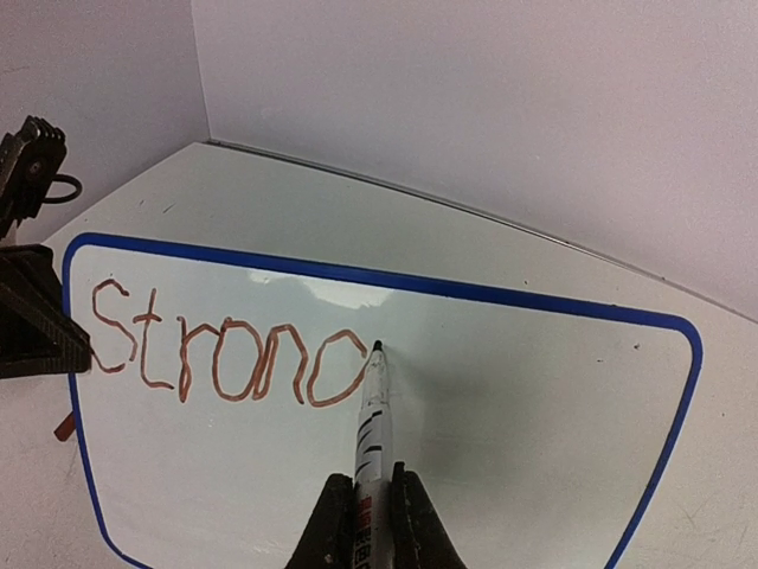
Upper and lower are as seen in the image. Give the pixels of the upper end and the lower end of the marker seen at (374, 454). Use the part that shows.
(376, 340) and (371, 568)

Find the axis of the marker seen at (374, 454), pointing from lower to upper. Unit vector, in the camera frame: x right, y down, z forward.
[0.00, -0.35, 0.94]

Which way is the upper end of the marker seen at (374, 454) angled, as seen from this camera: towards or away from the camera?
away

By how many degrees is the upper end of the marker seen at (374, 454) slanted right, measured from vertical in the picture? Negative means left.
1

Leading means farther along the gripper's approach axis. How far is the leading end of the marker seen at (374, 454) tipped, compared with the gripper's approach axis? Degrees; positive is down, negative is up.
6

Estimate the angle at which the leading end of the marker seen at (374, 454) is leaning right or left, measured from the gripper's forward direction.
right by 2°

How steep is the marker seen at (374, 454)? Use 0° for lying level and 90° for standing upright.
22°

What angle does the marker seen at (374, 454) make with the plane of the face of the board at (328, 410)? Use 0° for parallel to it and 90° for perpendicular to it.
80°

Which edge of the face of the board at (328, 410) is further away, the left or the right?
left

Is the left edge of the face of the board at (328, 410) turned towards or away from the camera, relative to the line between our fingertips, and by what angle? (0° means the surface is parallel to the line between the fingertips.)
away by 7°

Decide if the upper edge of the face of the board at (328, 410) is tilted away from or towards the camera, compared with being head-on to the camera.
towards

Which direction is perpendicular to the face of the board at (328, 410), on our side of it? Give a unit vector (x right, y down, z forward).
[-0.09, 0.20, -0.98]

